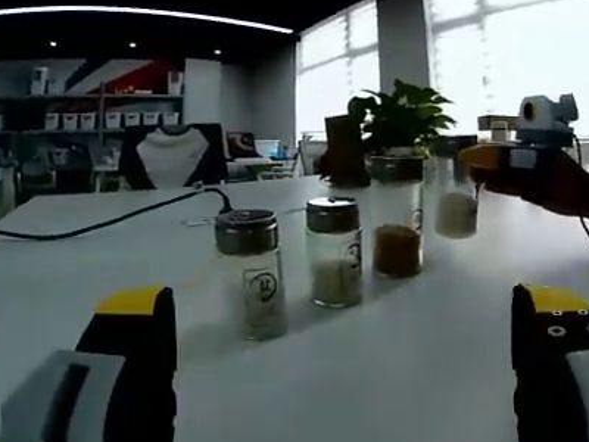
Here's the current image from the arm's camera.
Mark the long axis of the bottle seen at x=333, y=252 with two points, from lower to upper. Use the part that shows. x=338, y=307 and x=328, y=197
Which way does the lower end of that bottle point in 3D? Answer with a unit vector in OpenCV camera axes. (0.09, 0.98, 0.18)
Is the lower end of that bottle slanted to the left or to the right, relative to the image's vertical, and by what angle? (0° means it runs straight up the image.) 5 degrees to the right
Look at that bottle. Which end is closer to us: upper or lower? The upper end
